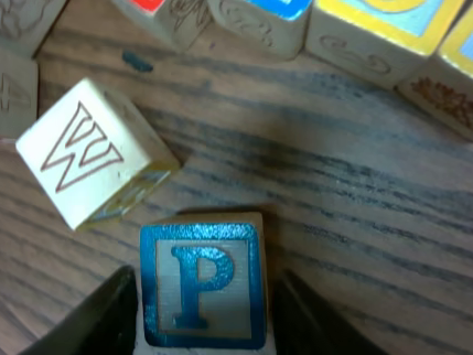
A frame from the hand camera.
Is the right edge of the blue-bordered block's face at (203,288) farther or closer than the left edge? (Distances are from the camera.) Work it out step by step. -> Normal (right, down, forward): x=-0.08, y=-0.05, z=-1.00
Result: Closer.
